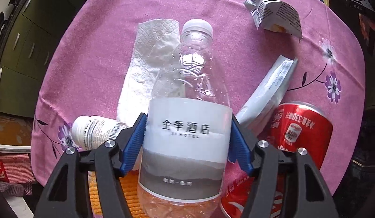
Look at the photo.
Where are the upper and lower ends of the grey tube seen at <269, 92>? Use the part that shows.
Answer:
<289, 54> and <245, 129>
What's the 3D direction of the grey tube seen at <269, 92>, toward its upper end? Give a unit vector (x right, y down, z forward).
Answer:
x=0.63, y=-0.78, z=-0.06
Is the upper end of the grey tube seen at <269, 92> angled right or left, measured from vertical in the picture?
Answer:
Right
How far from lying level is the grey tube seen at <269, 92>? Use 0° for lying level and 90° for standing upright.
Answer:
2°
